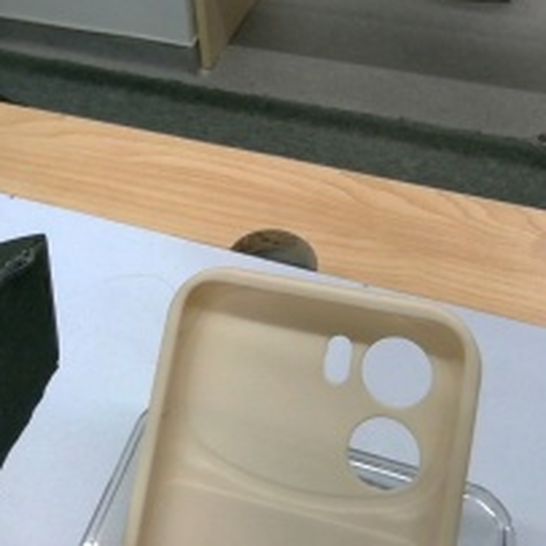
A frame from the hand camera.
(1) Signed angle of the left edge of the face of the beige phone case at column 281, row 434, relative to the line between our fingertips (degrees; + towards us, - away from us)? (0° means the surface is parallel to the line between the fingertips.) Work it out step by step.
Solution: Normal (right, down, forward): x=-0.10, y=-0.09, z=-0.99
Line between the fingertips: x=1.00, y=0.00, z=0.03
Result: -8
